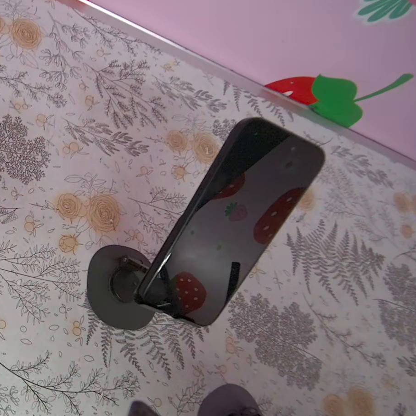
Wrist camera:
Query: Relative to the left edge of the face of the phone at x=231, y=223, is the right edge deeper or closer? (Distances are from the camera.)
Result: Deeper
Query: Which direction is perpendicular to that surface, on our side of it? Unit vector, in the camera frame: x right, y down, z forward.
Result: [0.55, 0.23, -0.81]
